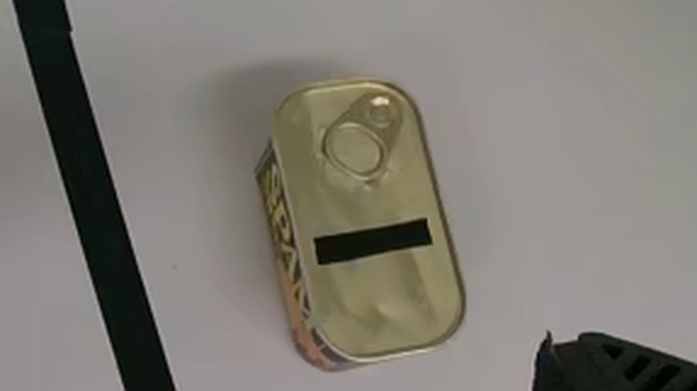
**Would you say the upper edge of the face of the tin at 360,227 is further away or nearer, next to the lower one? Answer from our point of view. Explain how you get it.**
Normal (right, down, forward): [0.26, -0.29, -0.92]
Result: further away

